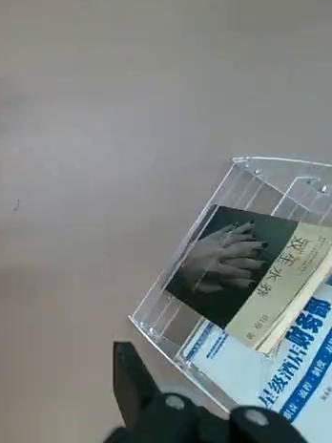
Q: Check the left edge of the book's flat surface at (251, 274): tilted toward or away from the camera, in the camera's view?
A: Away.
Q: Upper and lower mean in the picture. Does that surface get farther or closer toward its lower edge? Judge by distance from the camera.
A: Closer.
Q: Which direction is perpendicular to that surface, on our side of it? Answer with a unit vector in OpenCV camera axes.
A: [-0.69, -0.51, -0.51]
